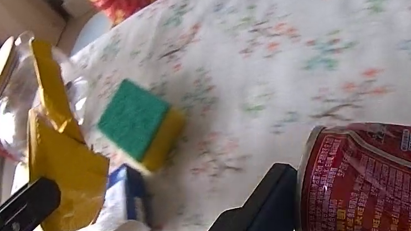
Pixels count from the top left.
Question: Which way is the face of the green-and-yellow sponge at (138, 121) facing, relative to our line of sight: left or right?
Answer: Left.

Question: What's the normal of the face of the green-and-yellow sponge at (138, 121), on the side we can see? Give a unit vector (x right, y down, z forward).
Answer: x=-0.62, y=-0.42, z=-0.66

